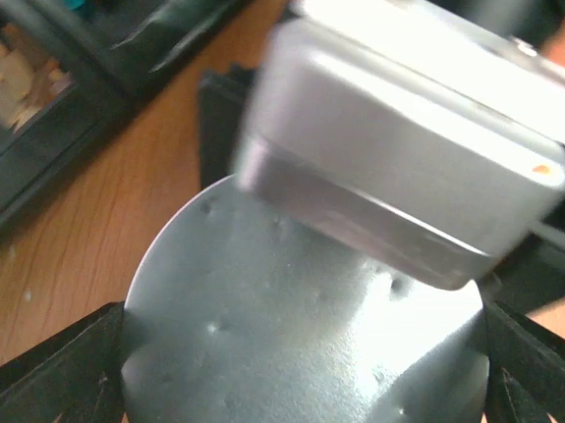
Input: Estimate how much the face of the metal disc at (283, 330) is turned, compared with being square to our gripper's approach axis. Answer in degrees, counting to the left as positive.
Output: 1
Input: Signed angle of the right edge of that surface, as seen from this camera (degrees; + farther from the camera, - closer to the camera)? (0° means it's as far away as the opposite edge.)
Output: -4
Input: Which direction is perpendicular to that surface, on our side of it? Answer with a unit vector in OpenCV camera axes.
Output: [-0.07, -0.18, -0.98]
